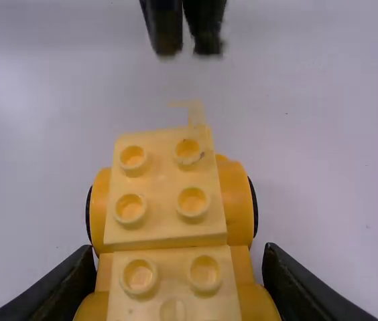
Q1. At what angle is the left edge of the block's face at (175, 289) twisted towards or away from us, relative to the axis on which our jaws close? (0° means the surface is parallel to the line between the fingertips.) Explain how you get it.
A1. Normal (right, down, forward): [-0.01, -0.55, -0.83]
Line between the fingertips: [1.00, -0.01, 0.03]
Result: Away by 1°

